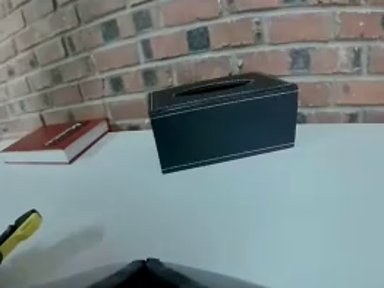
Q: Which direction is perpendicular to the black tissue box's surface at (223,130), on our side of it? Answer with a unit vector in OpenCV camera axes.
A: (0.17, 0.45, -0.88)
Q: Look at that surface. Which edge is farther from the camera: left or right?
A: Right.
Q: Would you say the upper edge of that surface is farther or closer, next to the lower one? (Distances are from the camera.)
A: Closer.
